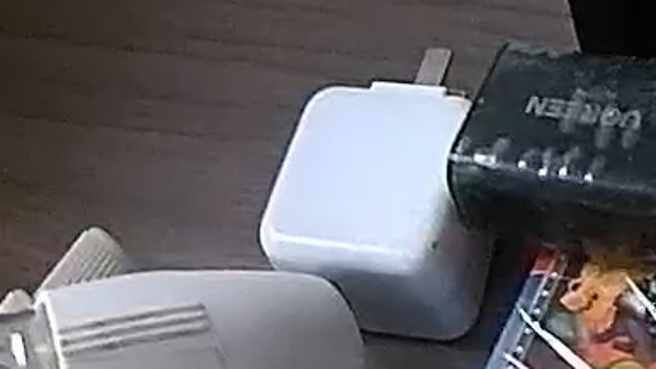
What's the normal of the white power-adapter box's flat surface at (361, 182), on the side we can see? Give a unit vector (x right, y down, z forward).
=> [-0.37, -0.57, -0.73]
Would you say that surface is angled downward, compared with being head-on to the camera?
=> nope
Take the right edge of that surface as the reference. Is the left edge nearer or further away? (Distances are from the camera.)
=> further away
